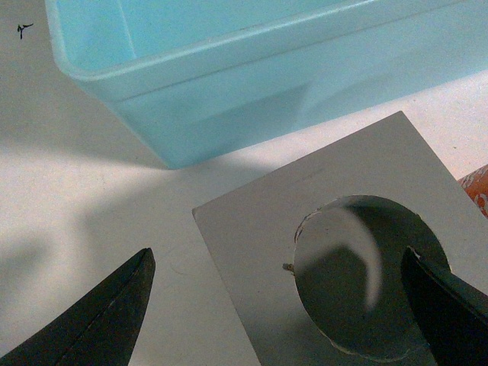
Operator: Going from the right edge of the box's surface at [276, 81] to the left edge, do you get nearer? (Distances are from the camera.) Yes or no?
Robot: yes
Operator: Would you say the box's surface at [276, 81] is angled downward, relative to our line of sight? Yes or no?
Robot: yes
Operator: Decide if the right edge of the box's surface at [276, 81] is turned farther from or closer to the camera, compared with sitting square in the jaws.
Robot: farther from the camera
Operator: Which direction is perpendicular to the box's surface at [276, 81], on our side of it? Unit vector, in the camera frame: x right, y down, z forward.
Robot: (0.33, 0.92, -0.24)
